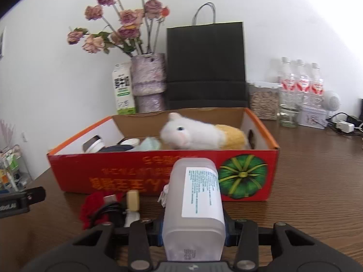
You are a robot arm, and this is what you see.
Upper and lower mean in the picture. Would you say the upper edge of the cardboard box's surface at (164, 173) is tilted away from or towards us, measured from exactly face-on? towards
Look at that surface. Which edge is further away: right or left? left
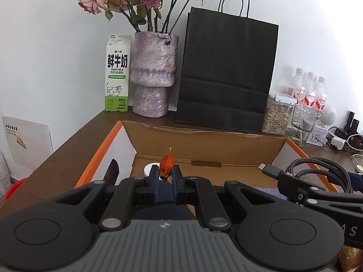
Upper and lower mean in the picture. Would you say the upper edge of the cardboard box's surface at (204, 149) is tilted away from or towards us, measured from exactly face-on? towards
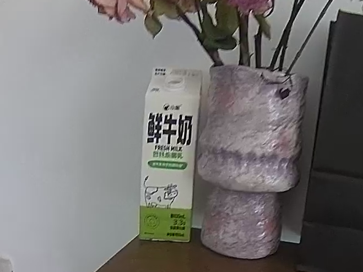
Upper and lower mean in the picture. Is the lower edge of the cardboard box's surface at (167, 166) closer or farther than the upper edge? farther
